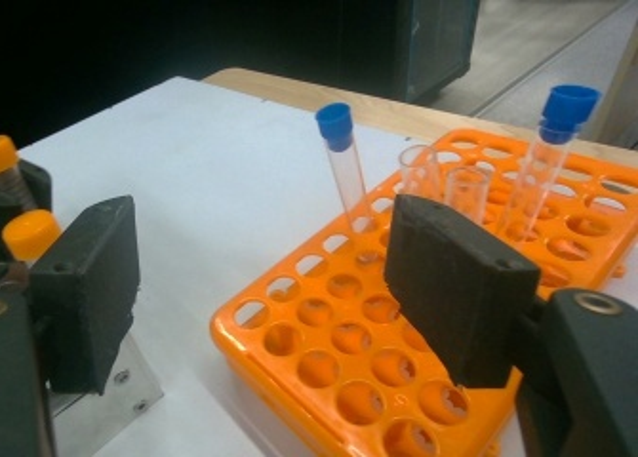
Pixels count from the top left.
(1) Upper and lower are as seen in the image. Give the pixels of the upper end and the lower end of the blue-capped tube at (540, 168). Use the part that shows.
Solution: (577, 85) and (508, 241)
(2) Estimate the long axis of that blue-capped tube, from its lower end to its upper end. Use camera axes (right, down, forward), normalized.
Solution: [0.01, -0.74, -0.67]
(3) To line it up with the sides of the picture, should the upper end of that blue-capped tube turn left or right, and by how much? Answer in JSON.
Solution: {"turn": "left", "degrees": 24}
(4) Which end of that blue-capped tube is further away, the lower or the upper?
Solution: lower
